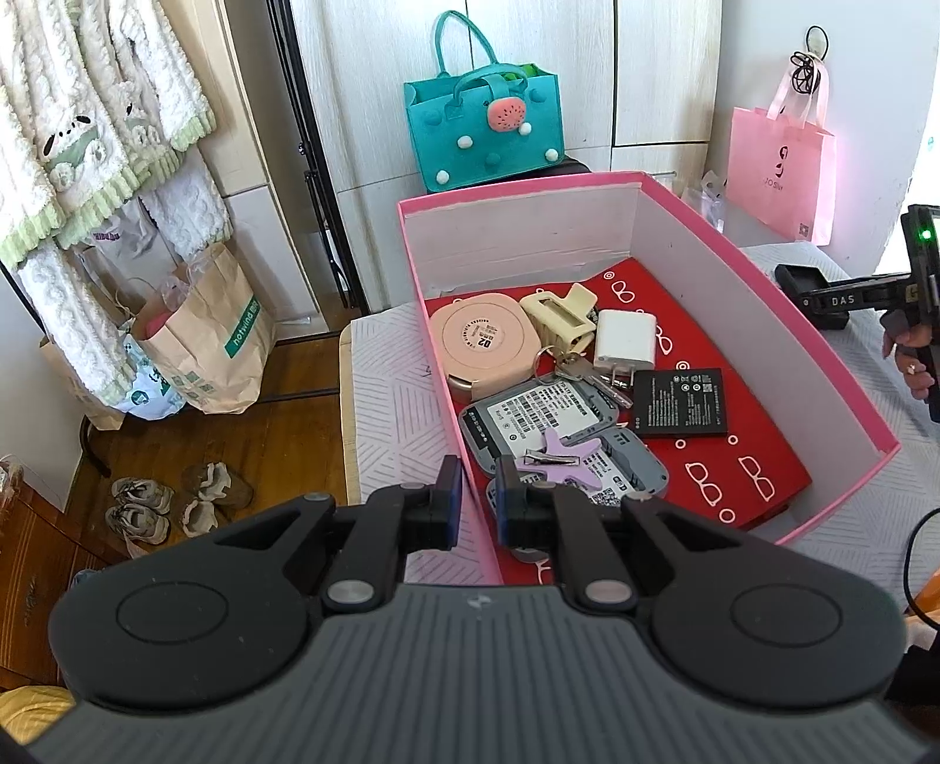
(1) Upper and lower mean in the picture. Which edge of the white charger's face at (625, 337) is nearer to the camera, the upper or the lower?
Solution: Lower.
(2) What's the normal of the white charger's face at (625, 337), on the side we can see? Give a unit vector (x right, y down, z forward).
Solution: x=-0.16, y=-0.58, z=-0.80
